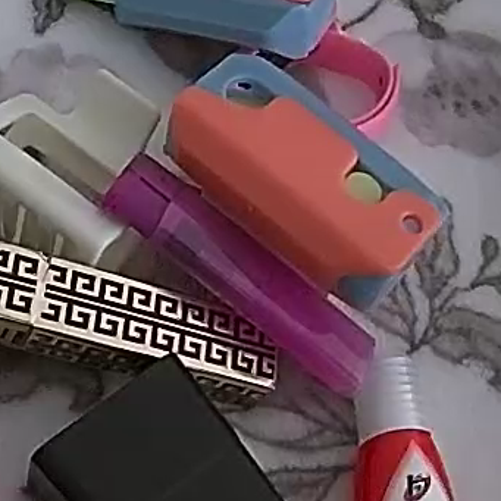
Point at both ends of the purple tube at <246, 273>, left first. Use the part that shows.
<120, 173> and <368, 377>
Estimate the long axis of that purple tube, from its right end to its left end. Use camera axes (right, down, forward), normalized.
(-0.77, -0.61, -0.20)
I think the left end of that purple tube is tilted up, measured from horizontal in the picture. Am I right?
Yep.
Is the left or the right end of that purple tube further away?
The right end.
